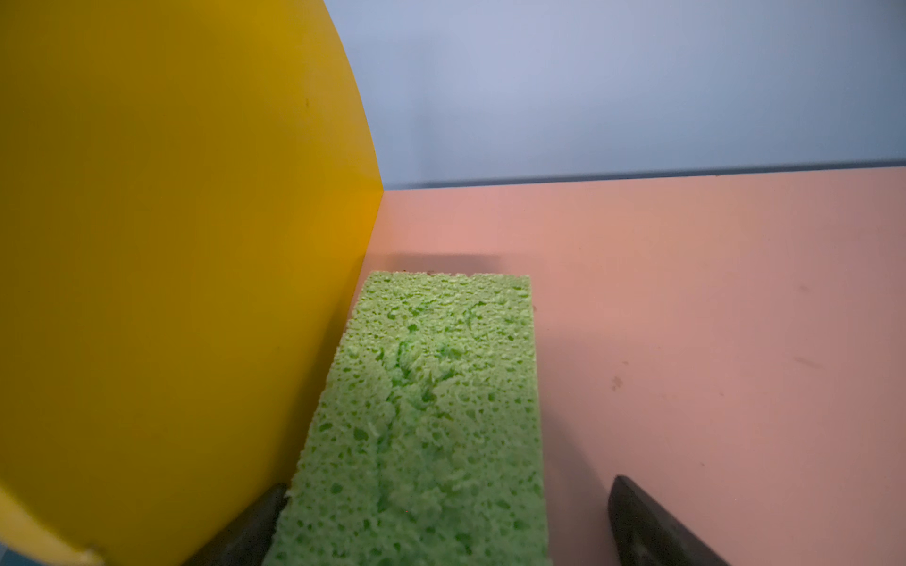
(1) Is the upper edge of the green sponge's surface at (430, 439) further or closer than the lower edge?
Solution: Further.
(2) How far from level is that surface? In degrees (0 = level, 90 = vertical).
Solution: 1 degree.
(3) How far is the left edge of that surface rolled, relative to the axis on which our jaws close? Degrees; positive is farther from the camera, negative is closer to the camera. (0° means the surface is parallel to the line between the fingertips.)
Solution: 4
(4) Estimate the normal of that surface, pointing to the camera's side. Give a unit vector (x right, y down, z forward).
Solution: (-0.05, -0.70, -0.71)
